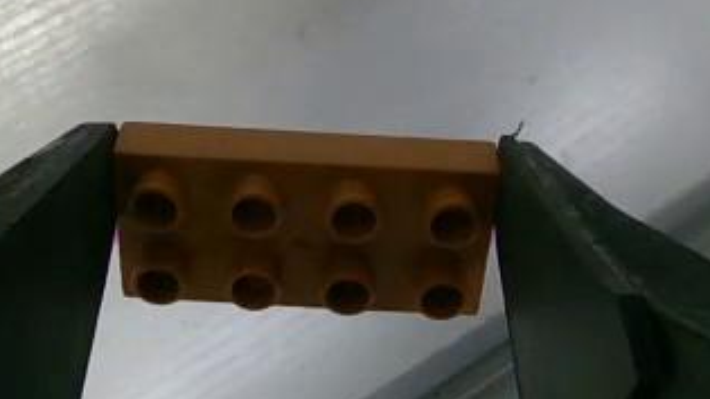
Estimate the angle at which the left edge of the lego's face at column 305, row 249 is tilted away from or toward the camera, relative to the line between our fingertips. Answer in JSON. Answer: {"direction": "toward", "degrees": 1}
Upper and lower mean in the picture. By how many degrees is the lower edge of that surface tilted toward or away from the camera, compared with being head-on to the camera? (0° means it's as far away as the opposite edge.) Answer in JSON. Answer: {"direction": "away", "degrees": 34}
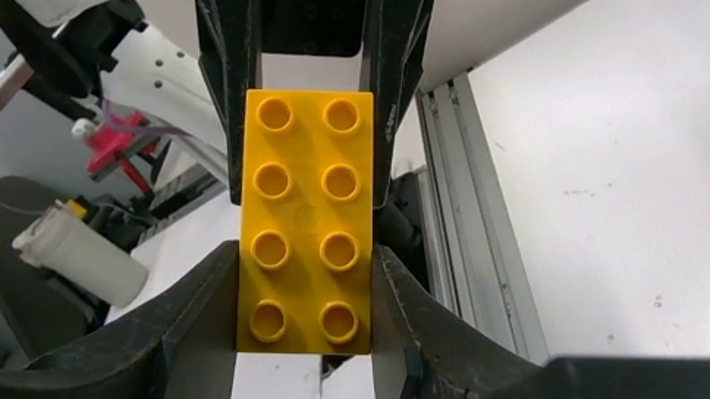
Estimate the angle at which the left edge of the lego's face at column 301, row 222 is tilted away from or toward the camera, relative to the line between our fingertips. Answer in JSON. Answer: {"direction": "none", "degrees": 0}
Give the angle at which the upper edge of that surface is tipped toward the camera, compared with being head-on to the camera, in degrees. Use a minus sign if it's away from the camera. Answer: -6
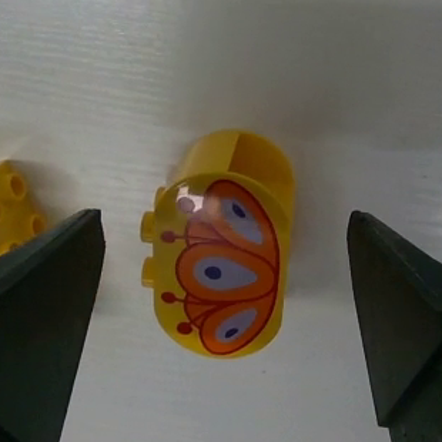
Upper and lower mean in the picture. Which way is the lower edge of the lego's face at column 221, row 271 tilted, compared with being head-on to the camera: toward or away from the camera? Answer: Away.
